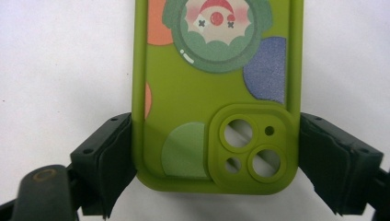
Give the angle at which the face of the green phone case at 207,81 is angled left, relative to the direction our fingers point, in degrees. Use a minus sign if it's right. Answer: 3
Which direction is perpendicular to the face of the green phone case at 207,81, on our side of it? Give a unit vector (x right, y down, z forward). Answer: x=-0.04, y=0.04, z=-1.00
